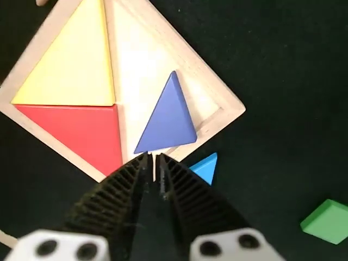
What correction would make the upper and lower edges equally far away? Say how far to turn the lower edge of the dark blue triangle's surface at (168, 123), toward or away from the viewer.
turn it 28° toward the viewer
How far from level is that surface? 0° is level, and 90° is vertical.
3°
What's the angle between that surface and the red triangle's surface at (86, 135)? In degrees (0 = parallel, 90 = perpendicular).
3°
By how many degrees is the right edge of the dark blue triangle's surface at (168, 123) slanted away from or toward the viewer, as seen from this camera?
6° toward the viewer
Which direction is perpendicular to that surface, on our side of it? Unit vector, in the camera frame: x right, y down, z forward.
(-0.08, 0.49, -0.87)
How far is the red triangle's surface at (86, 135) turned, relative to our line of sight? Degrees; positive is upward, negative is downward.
-32
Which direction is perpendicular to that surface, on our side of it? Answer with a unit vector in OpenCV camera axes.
(-0.02, 0.49, -0.87)
